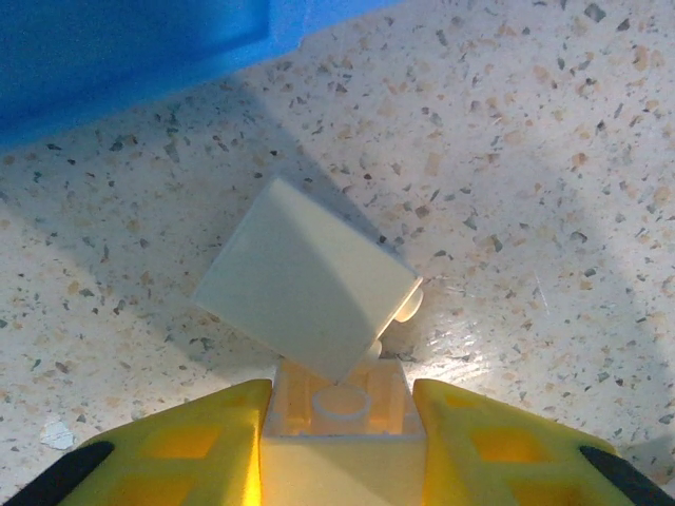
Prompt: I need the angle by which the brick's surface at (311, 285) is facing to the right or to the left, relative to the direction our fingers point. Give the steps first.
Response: Normal (right, down, forward): x=0.07, y=0.21, z=-0.97
Fingers: x=0.02, y=-0.46, z=0.89
Result: 6 degrees right.

